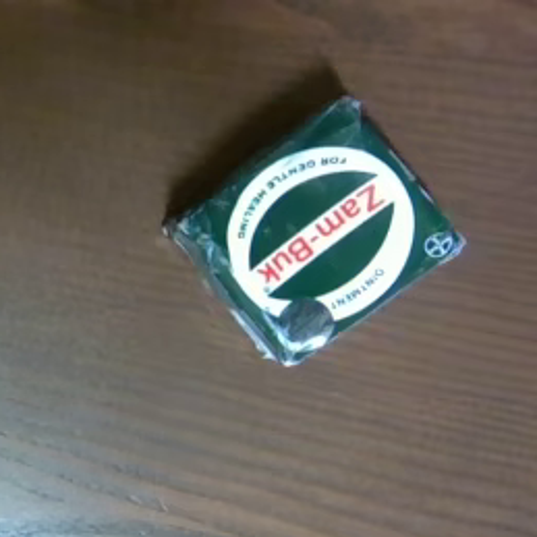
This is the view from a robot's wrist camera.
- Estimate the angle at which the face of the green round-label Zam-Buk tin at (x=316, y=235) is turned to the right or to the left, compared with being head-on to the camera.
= 24° right
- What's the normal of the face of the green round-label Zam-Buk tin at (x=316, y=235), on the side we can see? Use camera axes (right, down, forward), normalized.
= [0.36, 0.03, -0.93]
